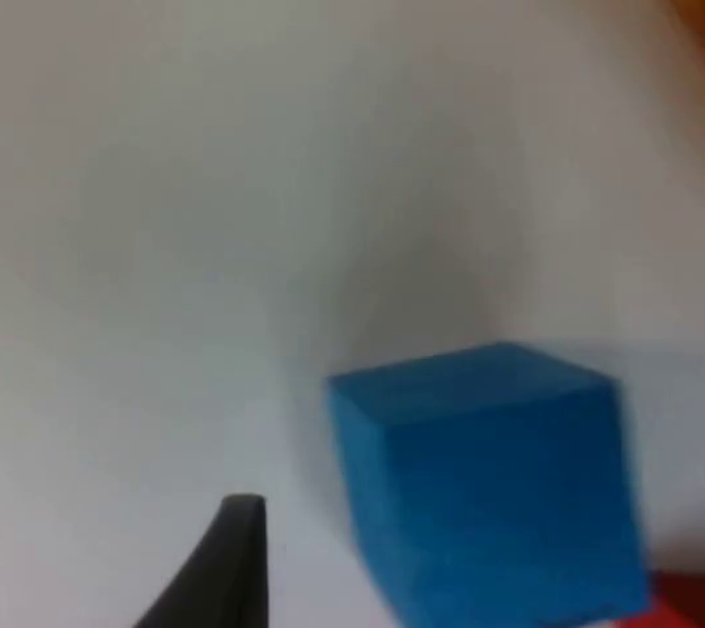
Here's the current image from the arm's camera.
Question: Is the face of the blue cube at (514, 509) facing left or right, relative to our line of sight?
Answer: right

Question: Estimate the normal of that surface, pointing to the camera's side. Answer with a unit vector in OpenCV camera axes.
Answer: x=0.20, y=0.07, z=-0.98

